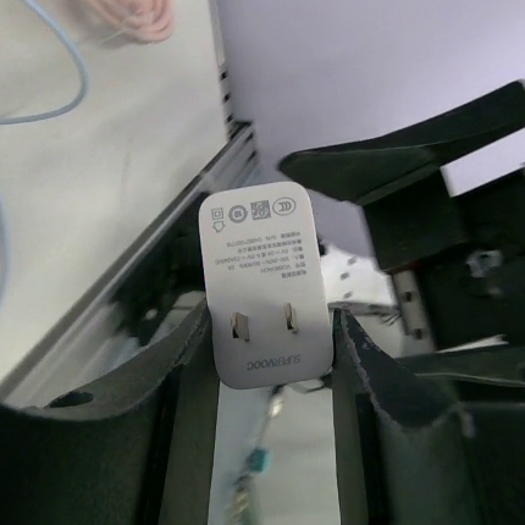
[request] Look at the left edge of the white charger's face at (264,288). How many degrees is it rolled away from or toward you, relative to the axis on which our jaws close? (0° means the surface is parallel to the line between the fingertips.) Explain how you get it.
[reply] Normal (right, down, forward): [-0.07, -0.17, -0.98]
Line between the fingertips: [1.00, 0.01, -0.09]
Result: 1 degree toward me.
